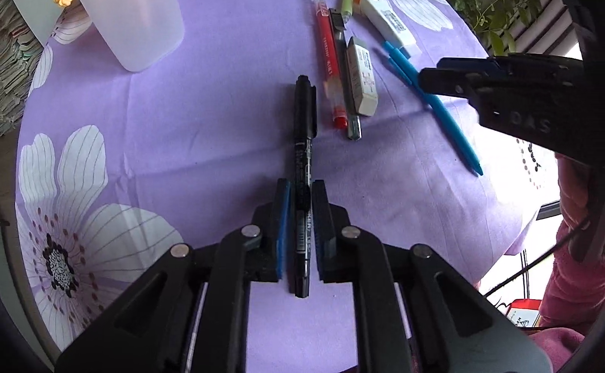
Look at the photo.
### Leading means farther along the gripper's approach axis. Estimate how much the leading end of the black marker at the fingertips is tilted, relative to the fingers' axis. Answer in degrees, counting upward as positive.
53

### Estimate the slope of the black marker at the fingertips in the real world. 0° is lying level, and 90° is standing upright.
1°.

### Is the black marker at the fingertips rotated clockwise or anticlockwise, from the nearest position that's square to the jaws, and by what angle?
2° clockwise.

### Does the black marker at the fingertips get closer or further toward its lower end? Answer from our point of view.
Closer.

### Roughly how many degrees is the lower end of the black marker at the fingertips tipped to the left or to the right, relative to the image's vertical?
1° left.

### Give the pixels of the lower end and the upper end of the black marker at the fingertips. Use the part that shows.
(300, 297) and (306, 75)

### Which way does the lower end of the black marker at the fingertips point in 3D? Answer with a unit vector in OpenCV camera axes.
[-0.03, 0.99, -0.14]

